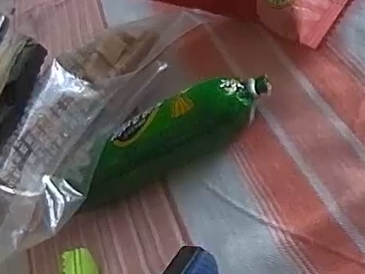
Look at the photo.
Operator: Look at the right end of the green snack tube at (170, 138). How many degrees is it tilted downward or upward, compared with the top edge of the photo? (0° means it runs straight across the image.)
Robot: Upward by 32°.
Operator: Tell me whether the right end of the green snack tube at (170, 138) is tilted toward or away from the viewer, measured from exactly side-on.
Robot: Toward the viewer.
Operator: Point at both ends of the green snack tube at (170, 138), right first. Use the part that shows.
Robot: (268, 80) and (76, 199)
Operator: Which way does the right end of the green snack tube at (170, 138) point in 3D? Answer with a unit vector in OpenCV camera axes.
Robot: x=0.78, y=-0.46, z=-0.43
